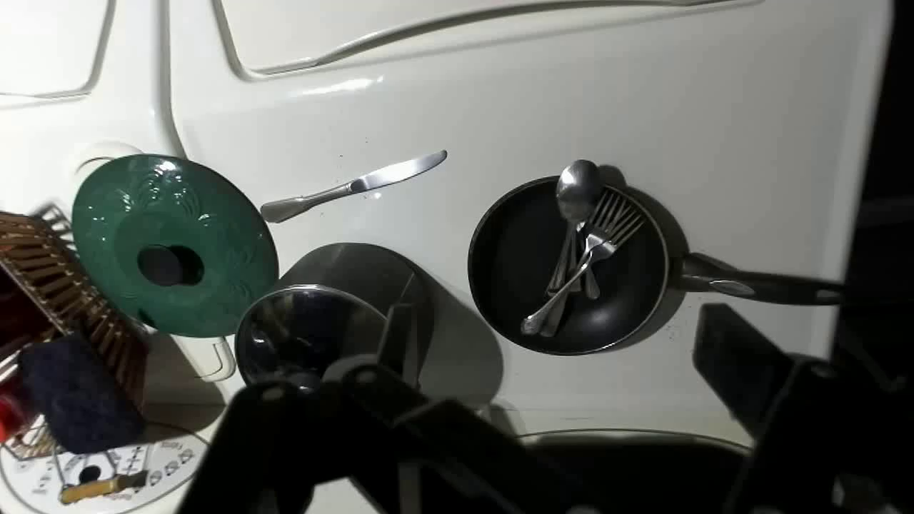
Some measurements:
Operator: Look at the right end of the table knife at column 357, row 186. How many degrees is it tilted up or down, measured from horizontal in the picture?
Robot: Up by 18°
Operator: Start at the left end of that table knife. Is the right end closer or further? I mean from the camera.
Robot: Closer
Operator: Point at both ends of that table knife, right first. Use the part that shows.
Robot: column 448, row 156 and column 262, row 218
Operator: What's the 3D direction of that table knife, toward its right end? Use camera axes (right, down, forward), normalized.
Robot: (0.92, -0.25, -0.28)
